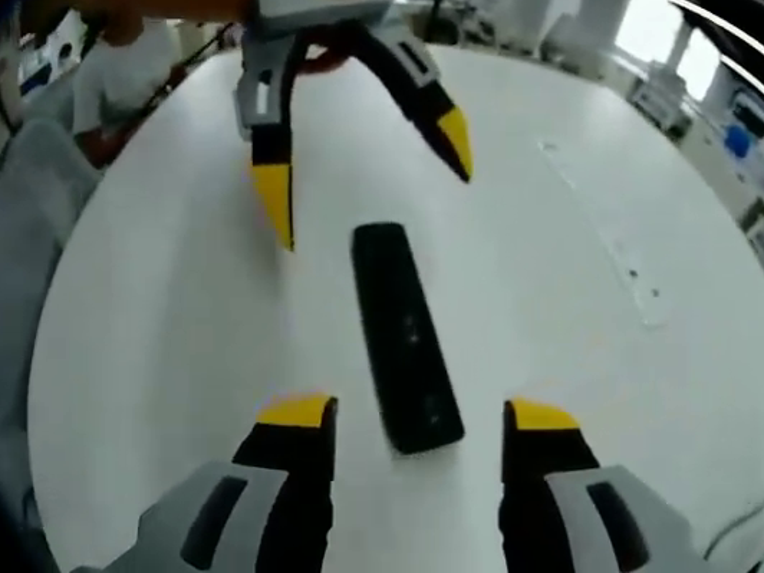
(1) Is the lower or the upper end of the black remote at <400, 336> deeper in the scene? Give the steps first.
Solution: Ends: upper <373, 222>; lower <430, 449>
Axis, lower to upper (right, down, forward): x=-0.19, y=-0.85, z=0.50
Result: The upper end.
